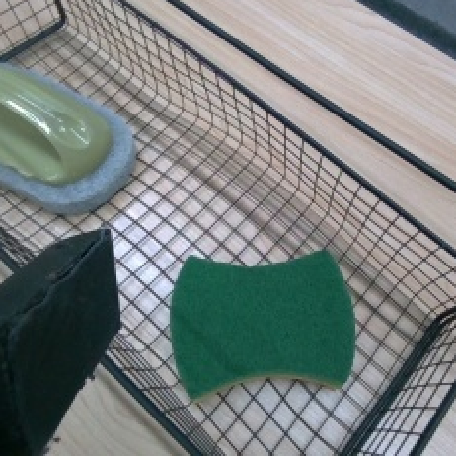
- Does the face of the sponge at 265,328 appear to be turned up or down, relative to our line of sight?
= Up
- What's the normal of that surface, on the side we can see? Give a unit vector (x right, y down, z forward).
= (-0.01, -0.40, -0.92)
